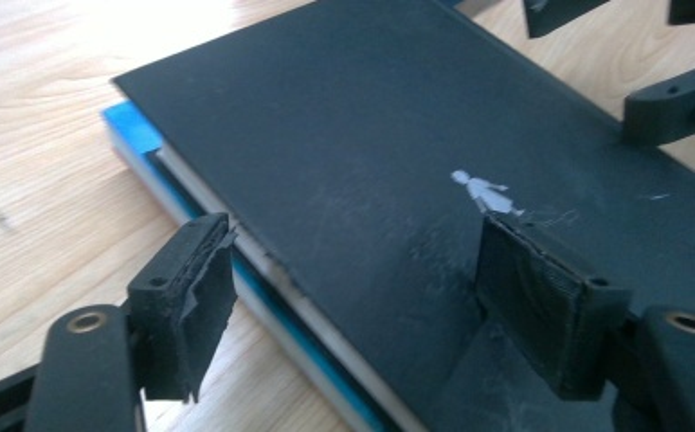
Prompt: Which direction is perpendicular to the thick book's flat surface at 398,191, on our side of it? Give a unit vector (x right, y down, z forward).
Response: [0.17, -0.48, -0.86]

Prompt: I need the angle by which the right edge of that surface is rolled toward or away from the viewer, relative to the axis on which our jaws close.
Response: 5 deg away

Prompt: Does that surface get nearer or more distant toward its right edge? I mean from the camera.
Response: more distant

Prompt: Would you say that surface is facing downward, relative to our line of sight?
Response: no

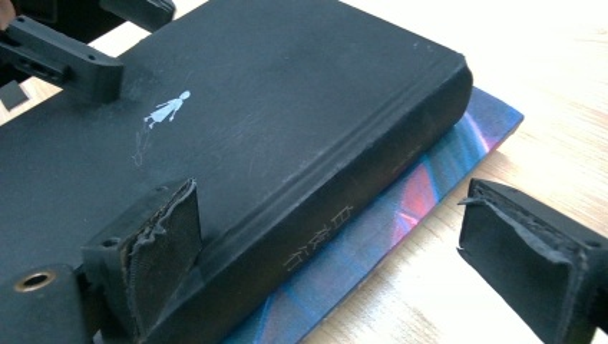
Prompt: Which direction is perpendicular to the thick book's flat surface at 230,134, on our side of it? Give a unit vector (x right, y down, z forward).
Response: [-0.15, -0.51, -0.85]

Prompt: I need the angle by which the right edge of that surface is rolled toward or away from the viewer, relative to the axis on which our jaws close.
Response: 10 deg toward

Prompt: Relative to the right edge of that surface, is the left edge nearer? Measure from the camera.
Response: no

